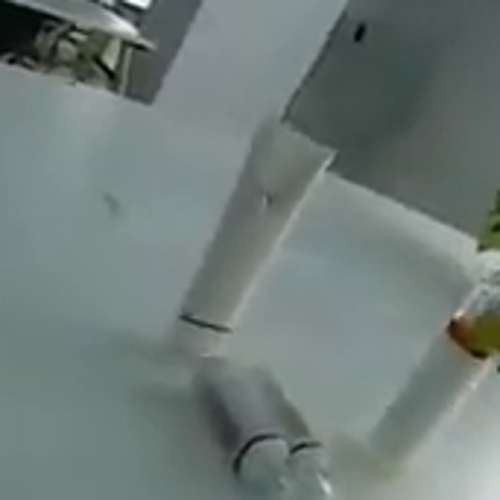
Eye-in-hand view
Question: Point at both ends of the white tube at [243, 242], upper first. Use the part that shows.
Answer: [301, 134] and [185, 350]

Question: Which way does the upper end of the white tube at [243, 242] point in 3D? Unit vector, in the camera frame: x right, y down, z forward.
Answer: [0.45, -0.84, -0.29]

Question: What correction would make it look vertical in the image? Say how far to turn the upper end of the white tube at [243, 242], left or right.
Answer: Turn it left by 28 degrees.

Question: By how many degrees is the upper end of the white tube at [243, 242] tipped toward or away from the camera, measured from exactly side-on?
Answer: Toward the camera by 18 degrees.

